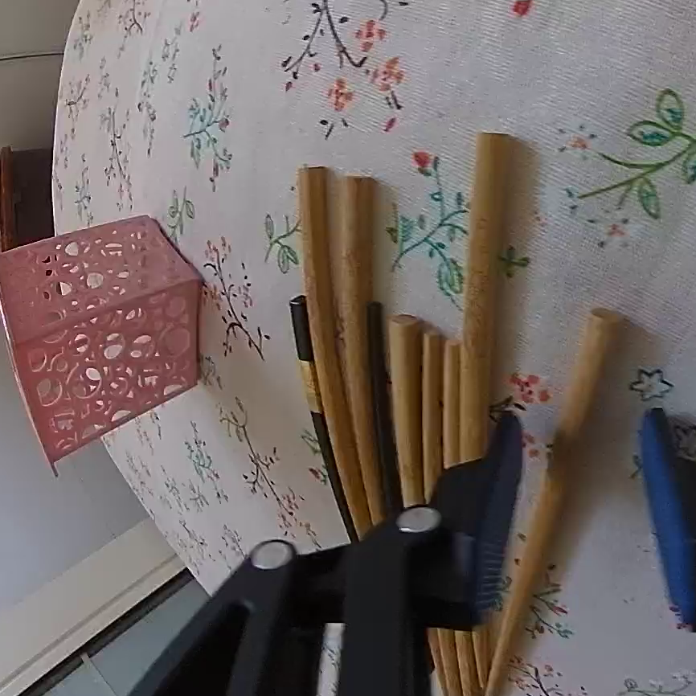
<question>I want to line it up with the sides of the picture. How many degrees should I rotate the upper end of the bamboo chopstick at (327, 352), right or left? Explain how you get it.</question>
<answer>Ends: upper (313, 165); lower (365, 534)
Result: Turn it right by 8°.</answer>
